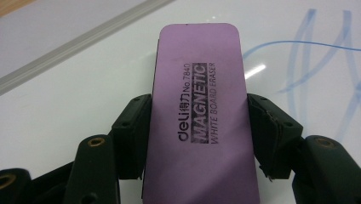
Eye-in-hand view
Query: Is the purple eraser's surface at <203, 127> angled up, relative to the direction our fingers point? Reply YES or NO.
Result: YES
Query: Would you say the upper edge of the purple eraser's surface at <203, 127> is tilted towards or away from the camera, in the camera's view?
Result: away from the camera
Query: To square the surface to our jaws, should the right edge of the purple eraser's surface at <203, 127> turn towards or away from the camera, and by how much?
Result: turn it away from the camera by 2 deg
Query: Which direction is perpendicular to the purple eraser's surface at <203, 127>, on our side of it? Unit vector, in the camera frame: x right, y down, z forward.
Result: [-0.04, -0.37, -0.93]
